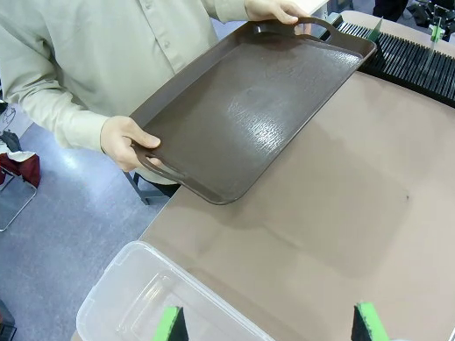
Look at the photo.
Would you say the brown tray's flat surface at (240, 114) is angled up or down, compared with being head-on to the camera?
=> up
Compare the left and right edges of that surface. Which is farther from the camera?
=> left
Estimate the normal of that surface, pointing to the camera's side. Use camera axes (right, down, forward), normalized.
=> x=-0.30, y=-0.55, z=-0.78
